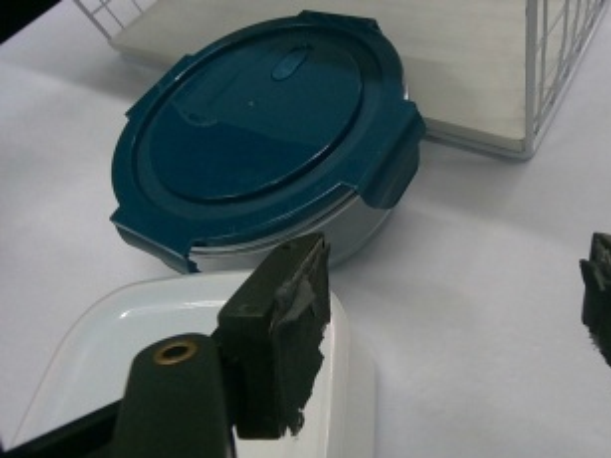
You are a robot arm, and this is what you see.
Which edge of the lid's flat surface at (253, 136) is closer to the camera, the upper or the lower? the lower edge
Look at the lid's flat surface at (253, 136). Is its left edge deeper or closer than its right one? deeper
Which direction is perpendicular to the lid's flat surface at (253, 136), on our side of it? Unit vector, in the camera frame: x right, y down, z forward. [-0.40, -0.49, -0.77]
